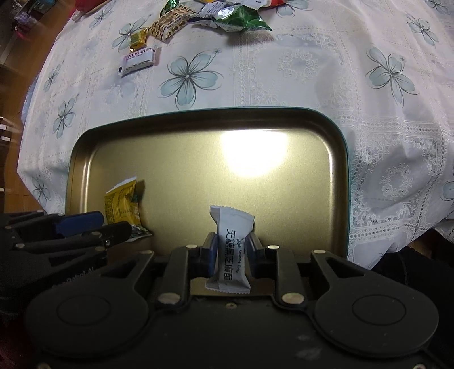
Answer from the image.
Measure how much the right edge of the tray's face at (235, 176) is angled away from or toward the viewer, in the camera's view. 12 deg toward the viewer
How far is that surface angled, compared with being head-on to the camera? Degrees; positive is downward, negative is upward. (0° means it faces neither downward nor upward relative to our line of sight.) -5
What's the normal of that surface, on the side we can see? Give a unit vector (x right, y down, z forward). x=-0.25, y=-0.04, z=-0.97
